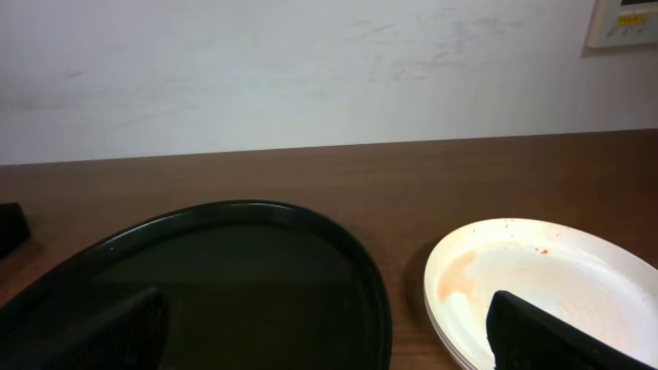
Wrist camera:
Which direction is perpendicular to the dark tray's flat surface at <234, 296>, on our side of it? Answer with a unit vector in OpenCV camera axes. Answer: (-0.10, -0.86, -0.49)
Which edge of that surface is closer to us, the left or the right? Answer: The right edge
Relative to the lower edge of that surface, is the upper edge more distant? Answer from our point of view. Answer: Yep
